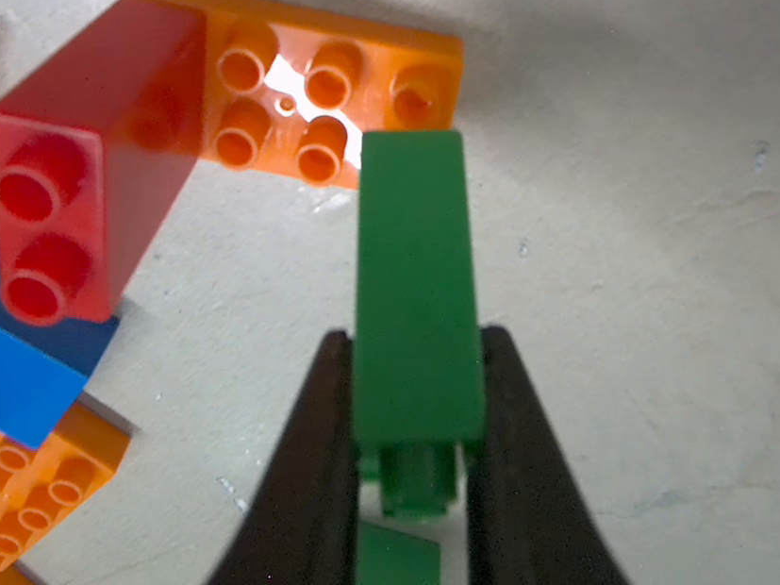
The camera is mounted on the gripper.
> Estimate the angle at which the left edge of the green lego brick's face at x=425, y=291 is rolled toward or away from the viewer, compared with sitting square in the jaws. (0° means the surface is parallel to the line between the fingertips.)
Toward the viewer by 1°
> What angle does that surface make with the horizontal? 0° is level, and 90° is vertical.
66°
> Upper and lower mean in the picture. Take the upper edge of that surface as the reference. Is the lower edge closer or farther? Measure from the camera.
Closer
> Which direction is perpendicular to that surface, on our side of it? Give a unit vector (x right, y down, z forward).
(-0.02, -0.36, -0.93)
